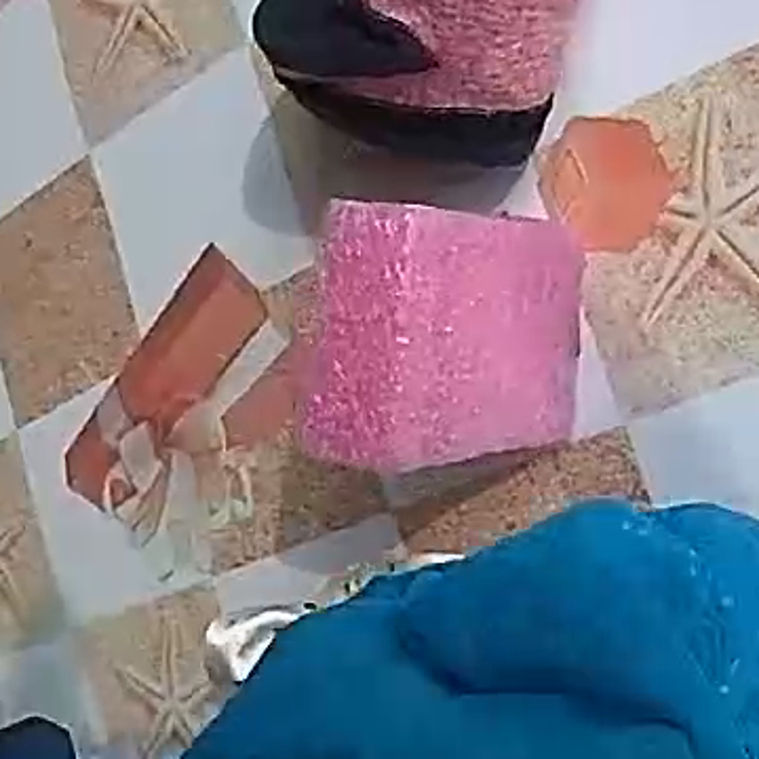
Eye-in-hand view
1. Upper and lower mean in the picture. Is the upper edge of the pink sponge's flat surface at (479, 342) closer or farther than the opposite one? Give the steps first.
Normal (right, down, forward): x=0.80, y=0.13, z=-0.58
Result: closer
